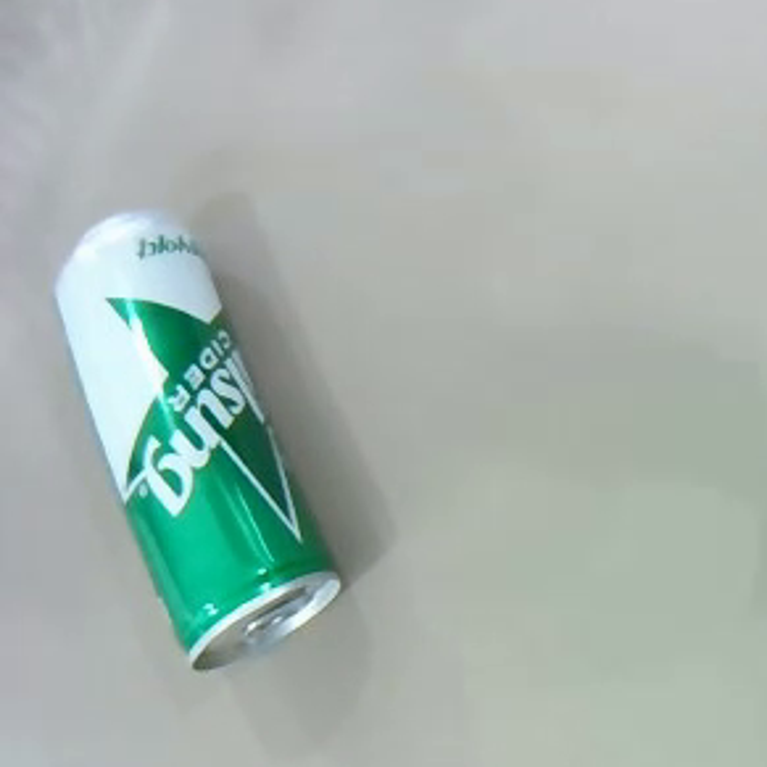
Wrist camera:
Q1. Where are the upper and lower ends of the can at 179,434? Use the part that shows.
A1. 104,221 and 275,640

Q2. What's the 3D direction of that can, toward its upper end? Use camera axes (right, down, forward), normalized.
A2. x=-0.44, y=-0.84, z=0.33

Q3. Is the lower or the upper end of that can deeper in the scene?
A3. upper

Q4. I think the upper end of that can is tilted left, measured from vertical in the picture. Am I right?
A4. yes

